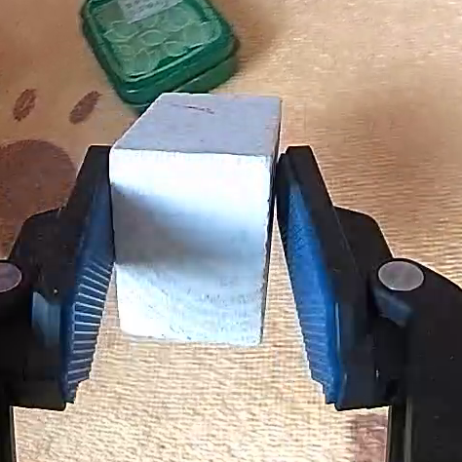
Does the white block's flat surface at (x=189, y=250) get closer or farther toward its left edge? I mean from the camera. Farther.
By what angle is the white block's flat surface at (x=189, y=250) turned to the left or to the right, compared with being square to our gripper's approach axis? To the left by 7 degrees.
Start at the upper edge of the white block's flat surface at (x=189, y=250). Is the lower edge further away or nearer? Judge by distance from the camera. Further away.
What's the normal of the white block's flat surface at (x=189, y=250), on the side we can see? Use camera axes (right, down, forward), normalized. x=-0.07, y=0.50, z=-0.86
